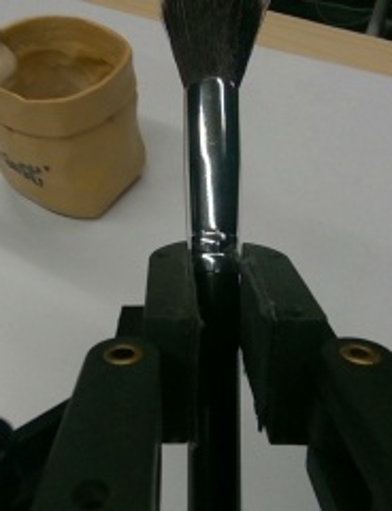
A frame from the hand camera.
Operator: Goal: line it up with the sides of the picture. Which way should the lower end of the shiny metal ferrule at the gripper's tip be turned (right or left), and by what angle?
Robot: 0 deg
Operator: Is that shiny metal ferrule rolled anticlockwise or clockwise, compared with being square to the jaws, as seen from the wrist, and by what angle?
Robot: 0 deg
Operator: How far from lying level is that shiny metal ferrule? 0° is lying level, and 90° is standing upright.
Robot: 33 deg
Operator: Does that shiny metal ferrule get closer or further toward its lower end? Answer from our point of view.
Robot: closer
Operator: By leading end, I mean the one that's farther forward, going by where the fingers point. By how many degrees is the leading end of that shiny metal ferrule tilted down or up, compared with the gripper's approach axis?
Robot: 68 deg up
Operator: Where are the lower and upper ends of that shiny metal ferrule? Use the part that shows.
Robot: (213,271) and (213,79)
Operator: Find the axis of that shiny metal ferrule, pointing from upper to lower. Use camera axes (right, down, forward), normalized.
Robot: x=0.00, y=1.00, z=-0.07
